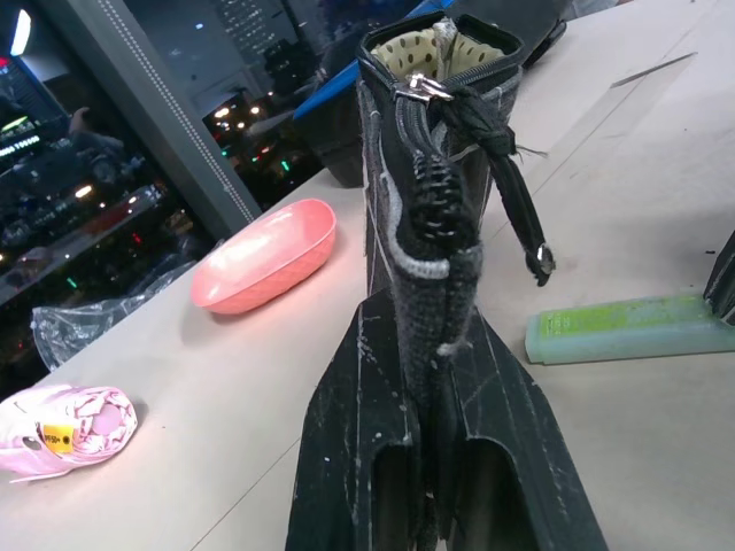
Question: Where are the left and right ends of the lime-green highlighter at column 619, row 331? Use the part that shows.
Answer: column 524, row 341 and column 732, row 320

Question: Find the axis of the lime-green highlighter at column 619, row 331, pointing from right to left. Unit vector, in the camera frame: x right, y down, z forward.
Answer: (-0.82, 0.18, 0.54)

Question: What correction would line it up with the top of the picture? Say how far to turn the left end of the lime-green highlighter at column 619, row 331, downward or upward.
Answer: Turn it upward by 6 deg.

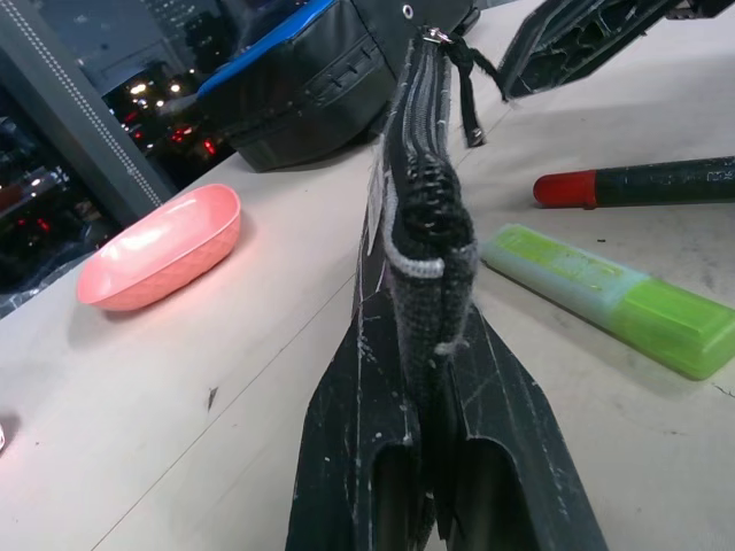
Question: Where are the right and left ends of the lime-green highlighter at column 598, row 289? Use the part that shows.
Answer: column 732, row 357 and column 490, row 234

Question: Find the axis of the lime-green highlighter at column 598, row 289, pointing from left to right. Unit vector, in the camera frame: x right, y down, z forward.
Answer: (0.41, 0.39, -0.83)

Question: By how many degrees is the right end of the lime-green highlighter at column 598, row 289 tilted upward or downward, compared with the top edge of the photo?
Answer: Downward by 27 deg.

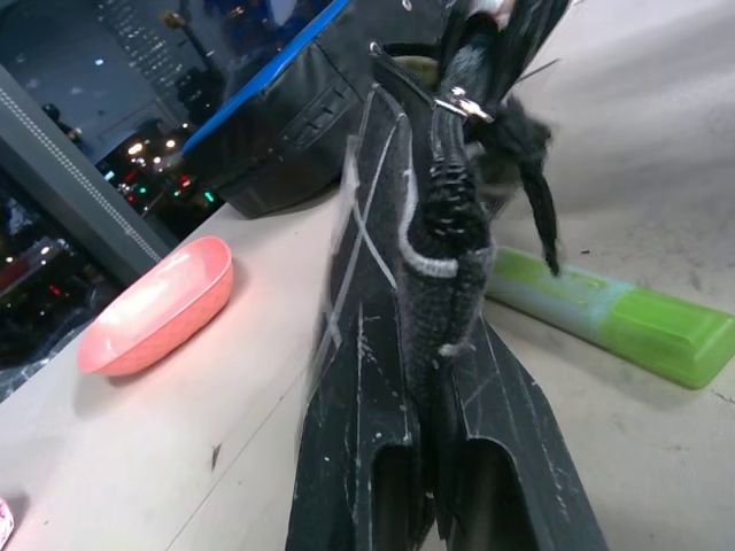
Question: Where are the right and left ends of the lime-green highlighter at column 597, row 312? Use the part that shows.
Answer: column 732, row 360 and column 489, row 273

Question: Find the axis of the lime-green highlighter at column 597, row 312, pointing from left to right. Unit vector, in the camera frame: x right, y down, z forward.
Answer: (0.45, 0.24, -0.86)

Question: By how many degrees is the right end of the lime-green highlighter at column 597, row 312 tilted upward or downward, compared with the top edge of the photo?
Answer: Downward by 20 deg.

